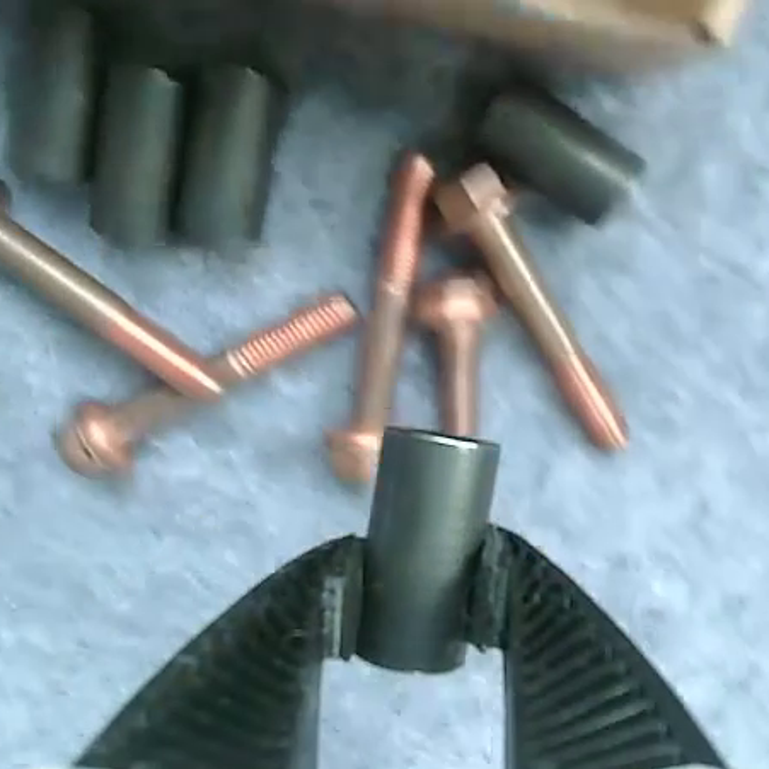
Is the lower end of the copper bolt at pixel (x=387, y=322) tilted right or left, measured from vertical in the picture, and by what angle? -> 11 deg left
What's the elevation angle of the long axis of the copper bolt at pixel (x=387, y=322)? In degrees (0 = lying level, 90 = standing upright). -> 4 deg
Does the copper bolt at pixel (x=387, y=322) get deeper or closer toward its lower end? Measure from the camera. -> deeper
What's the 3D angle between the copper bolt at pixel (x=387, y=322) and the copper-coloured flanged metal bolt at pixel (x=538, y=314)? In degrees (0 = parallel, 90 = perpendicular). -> 46 deg
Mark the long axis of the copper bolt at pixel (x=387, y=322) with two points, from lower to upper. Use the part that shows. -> (x=355, y=482) and (x=420, y=154)
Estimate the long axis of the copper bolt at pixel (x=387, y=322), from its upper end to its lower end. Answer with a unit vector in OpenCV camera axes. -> x=-0.19, y=0.95, z=0.22
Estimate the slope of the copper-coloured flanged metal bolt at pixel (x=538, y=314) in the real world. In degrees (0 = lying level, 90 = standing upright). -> 8 deg
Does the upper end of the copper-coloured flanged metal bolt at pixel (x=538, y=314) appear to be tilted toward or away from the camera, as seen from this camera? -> toward the camera
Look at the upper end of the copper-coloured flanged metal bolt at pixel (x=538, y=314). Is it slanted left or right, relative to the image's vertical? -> left
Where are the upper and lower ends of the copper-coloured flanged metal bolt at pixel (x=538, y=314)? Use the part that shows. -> (x=456, y=176) and (x=619, y=449)
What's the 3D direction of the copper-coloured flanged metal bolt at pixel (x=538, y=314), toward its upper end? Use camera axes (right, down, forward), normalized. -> x=-0.56, y=-0.77, z=-0.31
